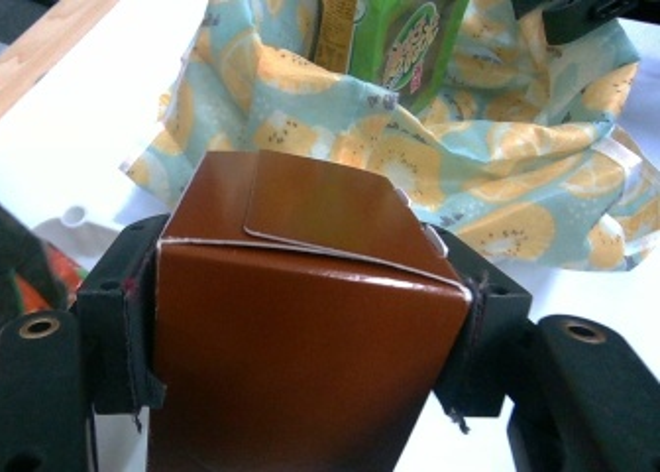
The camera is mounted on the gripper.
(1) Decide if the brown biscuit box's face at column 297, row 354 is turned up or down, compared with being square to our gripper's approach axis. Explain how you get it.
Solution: Normal (right, down, forward): (0.13, 0.43, -0.89)
Fingers: (-0.19, -0.30, 0.93)
Result: down
